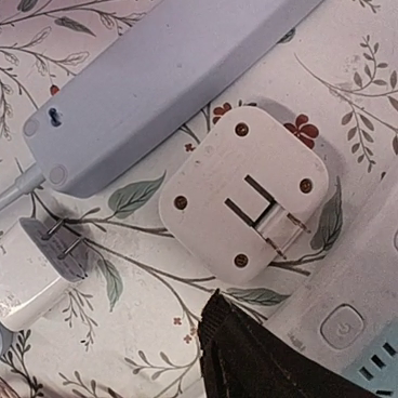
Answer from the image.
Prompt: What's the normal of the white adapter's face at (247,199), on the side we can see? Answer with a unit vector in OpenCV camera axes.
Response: x=-0.12, y=0.01, z=-0.99

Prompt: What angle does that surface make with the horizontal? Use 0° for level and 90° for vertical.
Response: 0 degrees.

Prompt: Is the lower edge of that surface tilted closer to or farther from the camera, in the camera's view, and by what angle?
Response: Farther from the camera by 1 degree.

